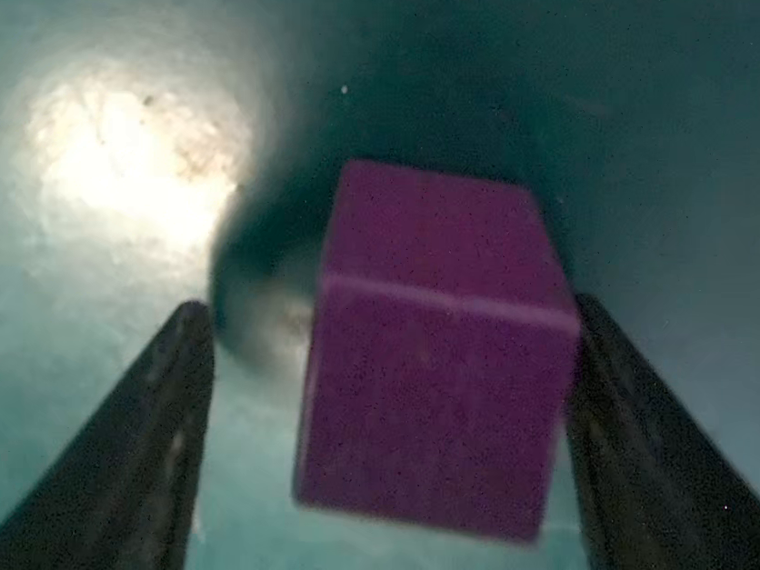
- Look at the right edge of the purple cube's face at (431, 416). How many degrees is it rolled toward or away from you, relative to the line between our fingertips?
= Toward by 2°.
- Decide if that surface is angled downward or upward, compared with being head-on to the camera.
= Down.
